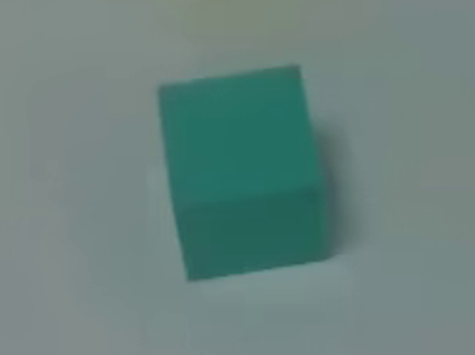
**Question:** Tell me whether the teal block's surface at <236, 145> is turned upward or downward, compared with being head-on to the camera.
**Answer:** Up

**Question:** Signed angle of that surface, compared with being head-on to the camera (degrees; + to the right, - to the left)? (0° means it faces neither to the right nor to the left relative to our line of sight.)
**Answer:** -6

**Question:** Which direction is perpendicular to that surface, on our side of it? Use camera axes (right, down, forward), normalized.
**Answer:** (-0.08, -0.53, -0.84)

